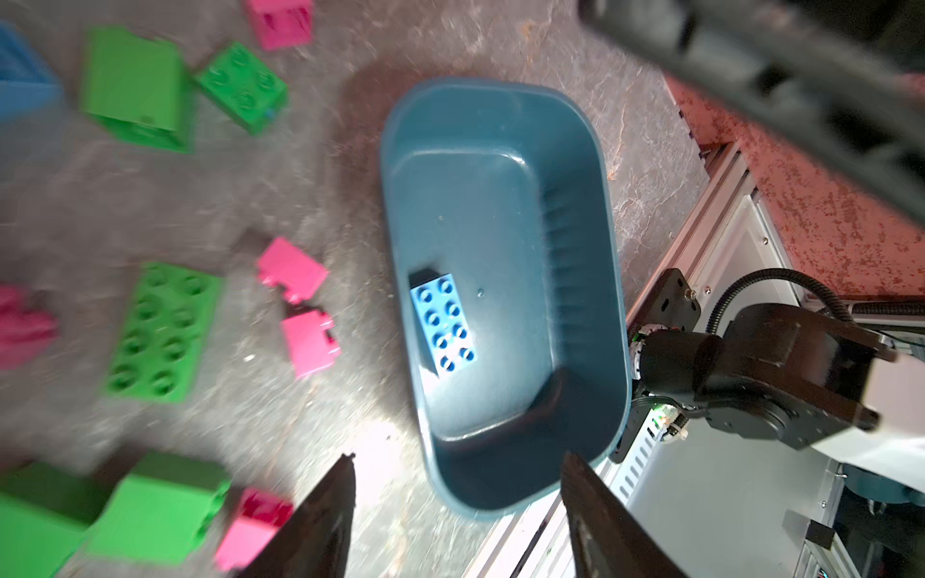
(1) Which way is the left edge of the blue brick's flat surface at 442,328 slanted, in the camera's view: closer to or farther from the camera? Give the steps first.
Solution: Normal (right, down, forward): x=0.40, y=-0.03, z=-0.92
Result: Closer.
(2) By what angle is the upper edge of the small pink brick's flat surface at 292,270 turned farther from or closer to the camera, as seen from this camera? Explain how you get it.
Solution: Normal (right, down, forward): x=0.44, y=-0.02, z=-0.90
Result: 4° farther.
